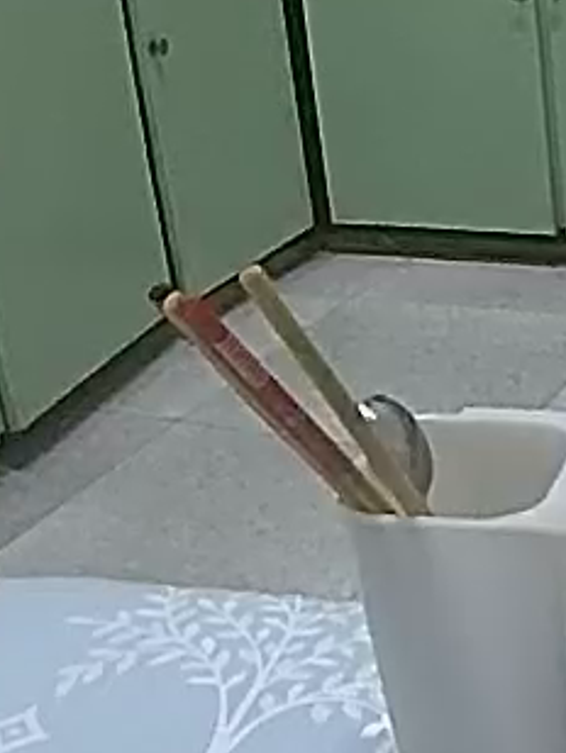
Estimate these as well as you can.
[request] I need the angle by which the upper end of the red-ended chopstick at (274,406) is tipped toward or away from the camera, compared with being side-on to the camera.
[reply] Toward by 31°.
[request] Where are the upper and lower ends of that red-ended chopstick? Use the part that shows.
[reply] (171,292) and (379,519)
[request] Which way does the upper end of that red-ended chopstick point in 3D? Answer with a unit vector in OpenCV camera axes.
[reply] (-0.58, -0.64, -0.50)
